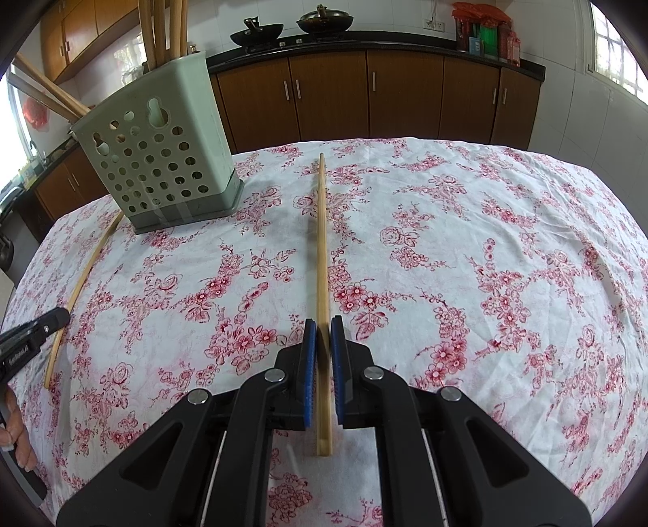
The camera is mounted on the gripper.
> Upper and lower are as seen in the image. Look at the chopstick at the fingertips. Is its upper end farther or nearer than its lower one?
Farther.
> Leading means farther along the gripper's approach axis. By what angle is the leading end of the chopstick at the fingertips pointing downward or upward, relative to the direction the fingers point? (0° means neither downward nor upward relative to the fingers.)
35 deg upward.
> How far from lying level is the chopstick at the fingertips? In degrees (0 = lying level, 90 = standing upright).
0 deg.
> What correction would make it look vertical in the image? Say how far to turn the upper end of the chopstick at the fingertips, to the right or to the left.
Turn it 1 deg to the right.
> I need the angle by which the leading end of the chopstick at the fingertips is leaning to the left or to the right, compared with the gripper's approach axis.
1 deg to the left.
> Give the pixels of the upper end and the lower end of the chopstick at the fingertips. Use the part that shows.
(321, 153) and (325, 455)
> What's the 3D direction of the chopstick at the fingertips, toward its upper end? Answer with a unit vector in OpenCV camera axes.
[-0.01, -0.76, 0.65]
